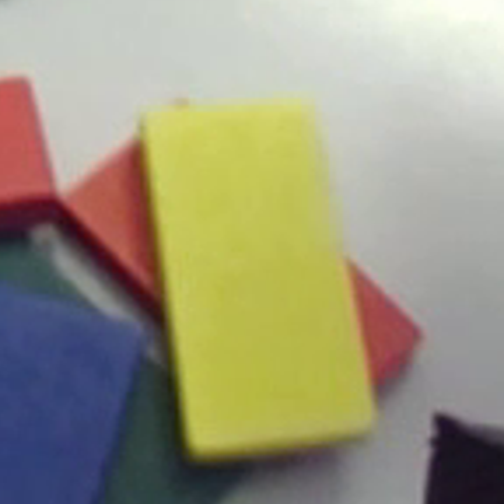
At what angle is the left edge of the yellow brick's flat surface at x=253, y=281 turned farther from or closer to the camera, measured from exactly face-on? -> Closer by 10 degrees.
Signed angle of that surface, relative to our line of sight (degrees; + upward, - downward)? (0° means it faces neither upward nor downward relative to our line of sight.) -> 21
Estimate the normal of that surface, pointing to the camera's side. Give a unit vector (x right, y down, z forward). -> x=0.16, y=-0.37, z=-0.91
